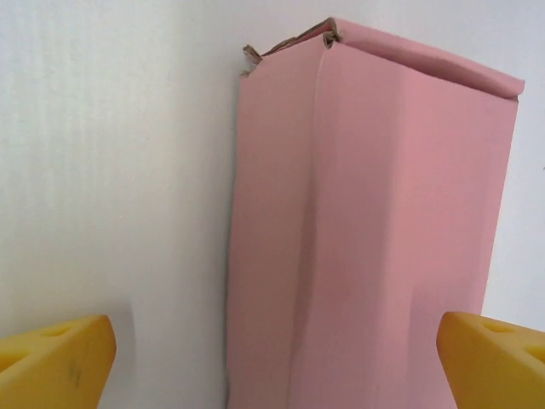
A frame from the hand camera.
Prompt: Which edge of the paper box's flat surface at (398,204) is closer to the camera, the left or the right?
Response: left

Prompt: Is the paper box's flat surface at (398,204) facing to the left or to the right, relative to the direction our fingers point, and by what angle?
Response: right by 28 degrees

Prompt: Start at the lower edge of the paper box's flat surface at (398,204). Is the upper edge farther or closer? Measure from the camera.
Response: closer

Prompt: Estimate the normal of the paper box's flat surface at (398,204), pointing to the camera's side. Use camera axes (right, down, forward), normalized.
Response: [0.45, 0.15, -0.88]

